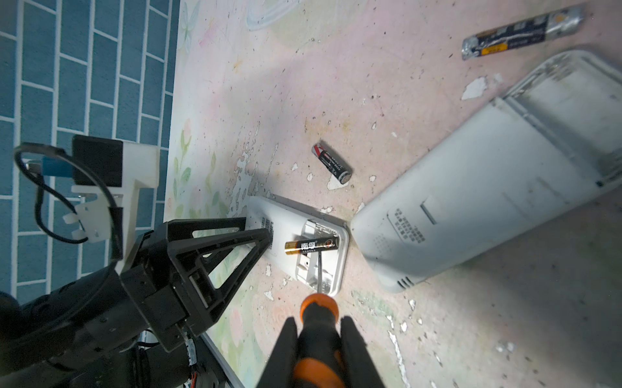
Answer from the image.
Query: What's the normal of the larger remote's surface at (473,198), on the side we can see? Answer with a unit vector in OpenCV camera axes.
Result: (-0.68, -0.06, -0.73)
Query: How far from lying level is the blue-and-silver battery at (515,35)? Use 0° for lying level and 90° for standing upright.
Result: 3 deg
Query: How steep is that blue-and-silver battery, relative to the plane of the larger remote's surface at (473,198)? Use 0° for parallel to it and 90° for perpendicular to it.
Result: 3 deg
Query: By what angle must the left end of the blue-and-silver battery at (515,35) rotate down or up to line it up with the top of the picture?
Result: turn it 15 deg up
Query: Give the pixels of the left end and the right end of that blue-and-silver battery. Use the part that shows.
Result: (461,49) and (584,16)
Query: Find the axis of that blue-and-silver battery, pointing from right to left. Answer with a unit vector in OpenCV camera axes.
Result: (-0.76, -0.08, 0.65)
